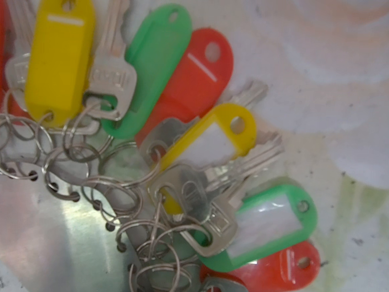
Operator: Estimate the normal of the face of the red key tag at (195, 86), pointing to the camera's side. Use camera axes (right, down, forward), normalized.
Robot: (0.28, 0.04, -0.96)
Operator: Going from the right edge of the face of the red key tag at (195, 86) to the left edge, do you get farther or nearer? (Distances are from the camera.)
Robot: nearer
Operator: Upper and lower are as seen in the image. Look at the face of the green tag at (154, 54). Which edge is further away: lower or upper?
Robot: upper
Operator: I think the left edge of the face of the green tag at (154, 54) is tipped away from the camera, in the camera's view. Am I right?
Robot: yes
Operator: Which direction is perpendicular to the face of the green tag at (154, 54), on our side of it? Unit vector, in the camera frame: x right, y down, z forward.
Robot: (-0.20, -0.28, -0.94)
